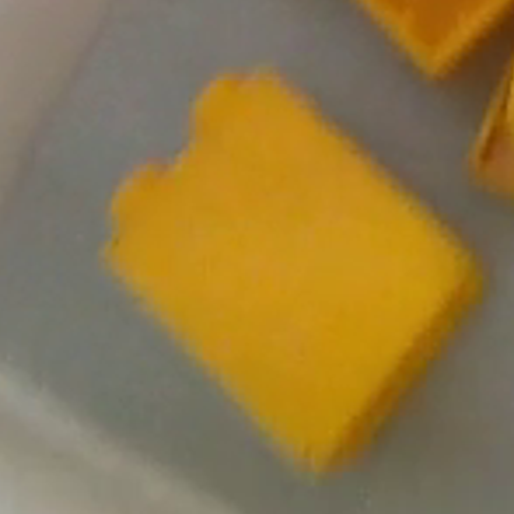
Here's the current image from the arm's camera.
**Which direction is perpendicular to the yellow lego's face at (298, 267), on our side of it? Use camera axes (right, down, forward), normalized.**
(-0.25, -0.05, -0.97)

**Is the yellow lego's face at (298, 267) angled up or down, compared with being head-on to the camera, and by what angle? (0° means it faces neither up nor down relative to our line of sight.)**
2 degrees up

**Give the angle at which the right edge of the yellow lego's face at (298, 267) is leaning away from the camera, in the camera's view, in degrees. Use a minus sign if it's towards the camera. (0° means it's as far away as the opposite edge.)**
-13

